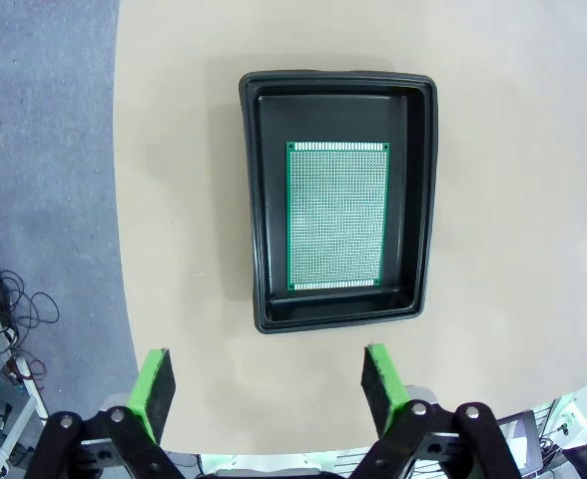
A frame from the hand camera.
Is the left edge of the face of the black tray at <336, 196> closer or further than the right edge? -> Closer.
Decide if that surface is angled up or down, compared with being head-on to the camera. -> Down.
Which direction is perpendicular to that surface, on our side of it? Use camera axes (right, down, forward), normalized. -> [0.12, 0.33, -0.94]
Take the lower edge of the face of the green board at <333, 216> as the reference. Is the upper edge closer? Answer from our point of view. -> Yes.
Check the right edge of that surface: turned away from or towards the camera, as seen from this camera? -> Away from the camera.
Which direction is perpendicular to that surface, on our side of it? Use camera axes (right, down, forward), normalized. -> [0.12, 0.33, -0.94]
